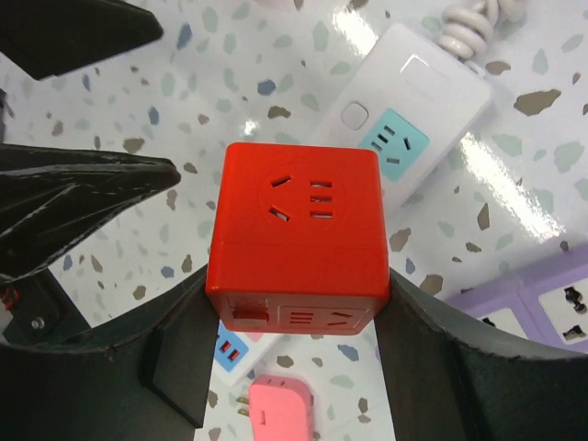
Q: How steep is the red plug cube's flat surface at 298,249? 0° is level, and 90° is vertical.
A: 43 degrees.
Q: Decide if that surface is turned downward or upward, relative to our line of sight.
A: Up.
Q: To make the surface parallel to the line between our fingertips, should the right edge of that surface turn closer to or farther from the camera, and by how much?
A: Turn it 3 degrees closer to the camera.
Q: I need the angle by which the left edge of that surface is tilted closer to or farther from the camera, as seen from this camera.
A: 3 degrees closer.
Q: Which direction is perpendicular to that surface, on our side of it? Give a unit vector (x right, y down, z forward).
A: [0.04, -0.45, -0.89]
